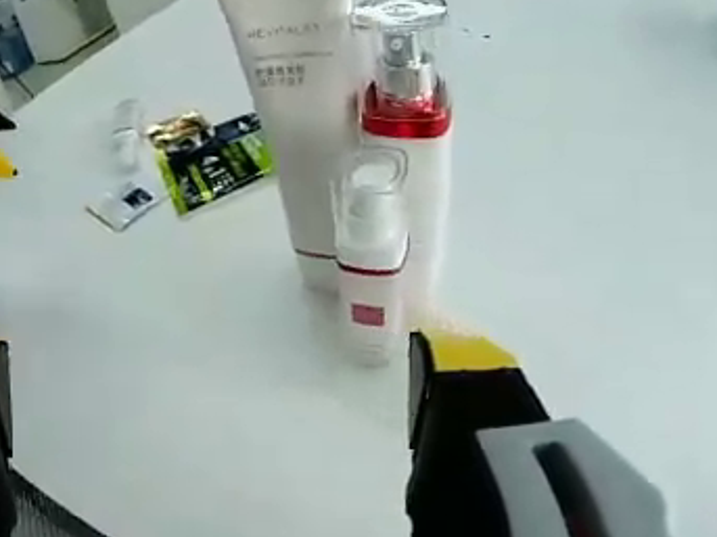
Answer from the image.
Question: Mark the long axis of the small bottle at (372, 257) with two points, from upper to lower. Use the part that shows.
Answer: (366, 149) and (371, 364)

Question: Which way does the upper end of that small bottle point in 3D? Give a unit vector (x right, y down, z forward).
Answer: [-0.04, -0.73, -0.69]

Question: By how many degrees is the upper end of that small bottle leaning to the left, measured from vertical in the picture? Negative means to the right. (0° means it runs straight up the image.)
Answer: 1

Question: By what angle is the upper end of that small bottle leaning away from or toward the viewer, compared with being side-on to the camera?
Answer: toward by 45 degrees

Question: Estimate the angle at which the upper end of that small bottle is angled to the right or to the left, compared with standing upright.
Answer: right by 1 degree

